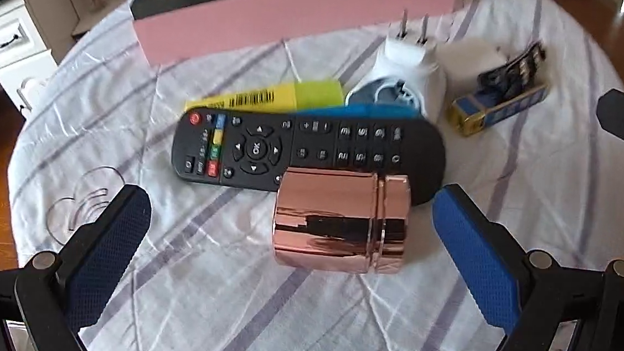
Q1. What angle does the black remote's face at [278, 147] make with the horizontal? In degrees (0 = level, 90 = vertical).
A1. 24 deg

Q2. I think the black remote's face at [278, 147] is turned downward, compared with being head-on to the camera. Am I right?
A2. no

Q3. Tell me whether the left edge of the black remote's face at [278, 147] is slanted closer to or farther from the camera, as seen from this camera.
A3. farther

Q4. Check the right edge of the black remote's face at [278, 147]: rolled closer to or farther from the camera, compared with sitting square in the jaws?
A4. closer

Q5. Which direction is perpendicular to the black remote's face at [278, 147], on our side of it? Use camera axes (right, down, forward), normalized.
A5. (-0.13, -0.19, -0.97)

